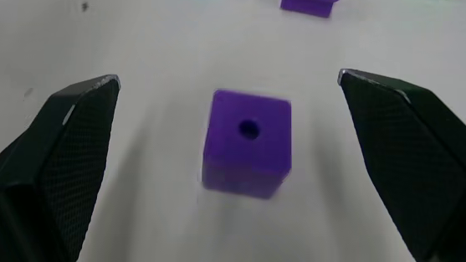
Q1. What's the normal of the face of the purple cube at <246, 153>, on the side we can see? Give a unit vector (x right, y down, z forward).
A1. [0.05, -0.44, -0.90]

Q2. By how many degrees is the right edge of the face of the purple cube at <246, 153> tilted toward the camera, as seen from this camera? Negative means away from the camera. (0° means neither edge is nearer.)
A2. -5

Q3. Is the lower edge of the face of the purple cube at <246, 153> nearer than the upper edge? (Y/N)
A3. Y

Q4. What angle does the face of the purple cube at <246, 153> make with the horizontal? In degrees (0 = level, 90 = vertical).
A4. 4 deg

